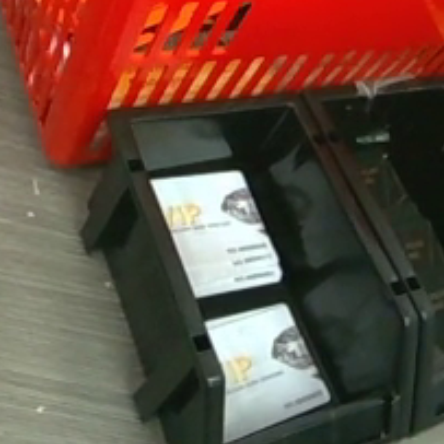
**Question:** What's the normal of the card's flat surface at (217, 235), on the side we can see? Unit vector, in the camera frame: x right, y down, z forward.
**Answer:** [0.37, -0.47, -0.80]

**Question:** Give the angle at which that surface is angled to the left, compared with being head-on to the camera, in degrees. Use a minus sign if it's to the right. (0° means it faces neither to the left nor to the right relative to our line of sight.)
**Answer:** -25

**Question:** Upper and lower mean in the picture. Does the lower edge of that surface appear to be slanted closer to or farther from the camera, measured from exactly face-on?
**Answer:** closer

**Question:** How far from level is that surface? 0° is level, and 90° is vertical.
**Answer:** 2°

